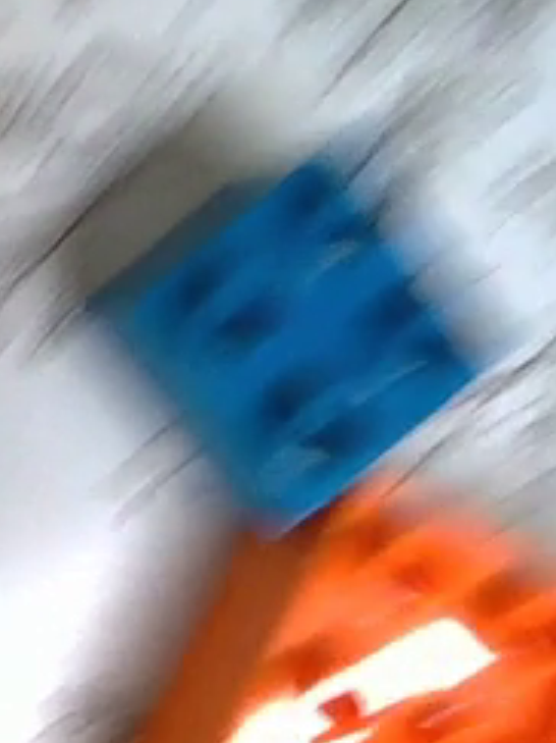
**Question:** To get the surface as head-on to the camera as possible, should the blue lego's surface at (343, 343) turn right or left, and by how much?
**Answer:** Turn it left by 26°

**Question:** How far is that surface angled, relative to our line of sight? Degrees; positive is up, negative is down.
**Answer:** 0

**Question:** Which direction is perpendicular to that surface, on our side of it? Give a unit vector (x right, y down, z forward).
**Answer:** x=0.41, y=0.02, z=-0.91

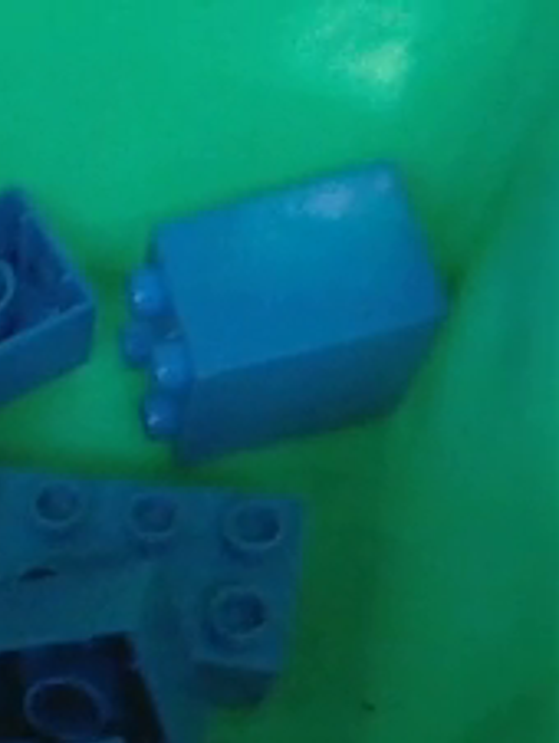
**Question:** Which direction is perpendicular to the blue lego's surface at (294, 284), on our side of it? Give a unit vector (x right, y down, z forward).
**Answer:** x=0.13, y=-0.51, z=-0.85

